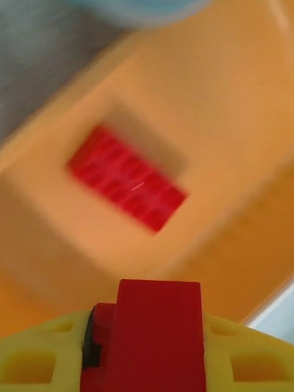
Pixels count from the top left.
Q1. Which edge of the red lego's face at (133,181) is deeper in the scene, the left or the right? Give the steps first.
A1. Normal (right, down, forward): [0.37, 0.38, -0.84]
Result: the right edge

